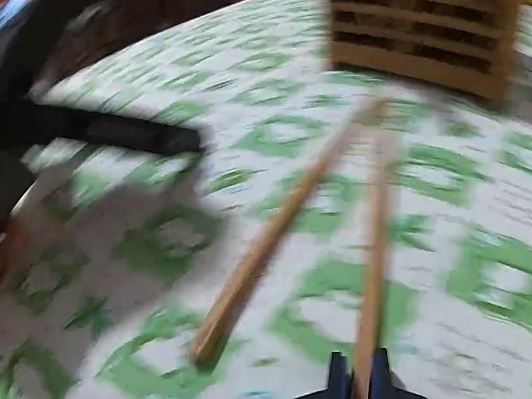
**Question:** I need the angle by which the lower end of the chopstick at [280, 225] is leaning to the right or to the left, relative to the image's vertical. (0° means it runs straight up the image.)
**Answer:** Left by 34 degrees

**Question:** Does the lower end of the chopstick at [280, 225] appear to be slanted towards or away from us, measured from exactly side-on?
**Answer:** Towards

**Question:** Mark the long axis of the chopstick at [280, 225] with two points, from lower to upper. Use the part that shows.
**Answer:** [192, 363] and [376, 92]

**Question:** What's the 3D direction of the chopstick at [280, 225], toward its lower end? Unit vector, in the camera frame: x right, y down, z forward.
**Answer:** (-0.48, 0.62, -0.62)

